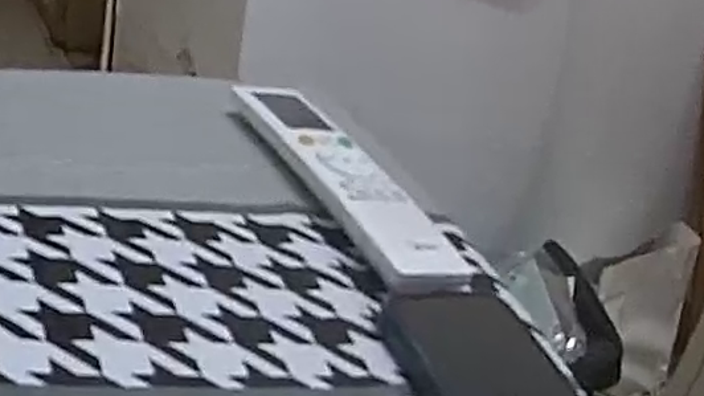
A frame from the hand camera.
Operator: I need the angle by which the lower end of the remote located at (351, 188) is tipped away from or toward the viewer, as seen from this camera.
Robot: 48° toward
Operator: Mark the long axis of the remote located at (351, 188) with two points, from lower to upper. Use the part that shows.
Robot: (451, 307) and (240, 77)
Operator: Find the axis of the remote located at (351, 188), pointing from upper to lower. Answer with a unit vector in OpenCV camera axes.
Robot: (0.50, 0.49, -0.71)
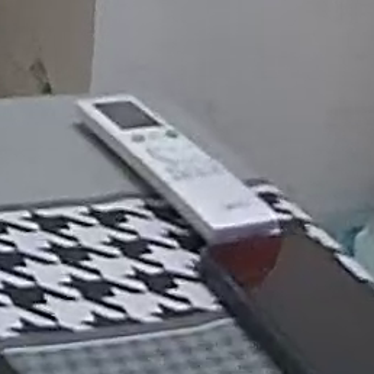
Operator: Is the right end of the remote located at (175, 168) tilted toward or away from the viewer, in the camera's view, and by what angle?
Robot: 48° toward
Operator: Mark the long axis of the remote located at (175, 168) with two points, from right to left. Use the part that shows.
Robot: (266, 244) and (81, 95)
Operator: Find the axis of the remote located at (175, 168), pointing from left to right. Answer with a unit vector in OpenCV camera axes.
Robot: (0.56, 0.42, -0.72)
